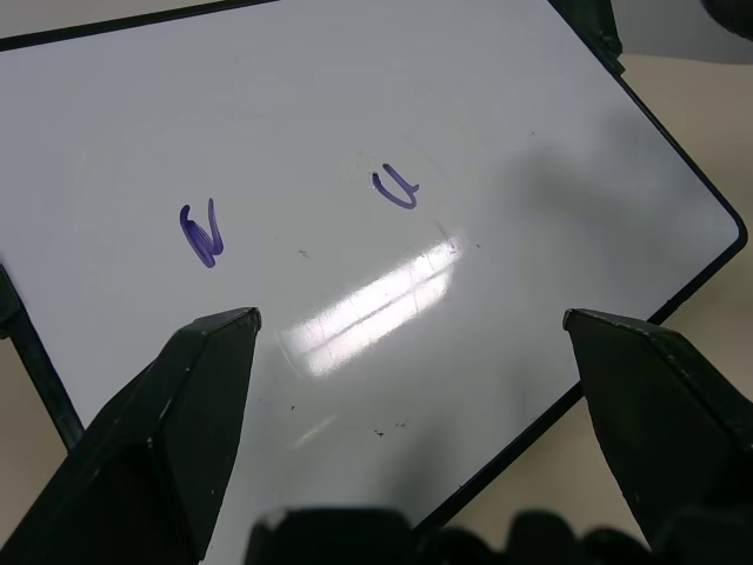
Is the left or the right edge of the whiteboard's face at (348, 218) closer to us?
left
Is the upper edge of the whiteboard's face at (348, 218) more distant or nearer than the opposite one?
more distant
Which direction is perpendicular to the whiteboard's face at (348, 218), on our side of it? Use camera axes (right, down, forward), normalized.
[0.28, -0.39, -0.88]
